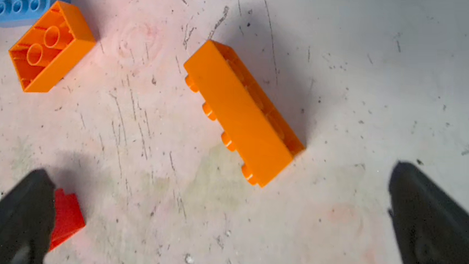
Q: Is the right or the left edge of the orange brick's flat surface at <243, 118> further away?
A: The left edge
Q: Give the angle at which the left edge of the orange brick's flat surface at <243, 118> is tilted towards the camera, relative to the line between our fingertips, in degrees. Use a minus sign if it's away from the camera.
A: -21
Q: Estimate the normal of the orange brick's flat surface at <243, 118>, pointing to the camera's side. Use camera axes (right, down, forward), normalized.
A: [-0.30, 0.02, -0.95]
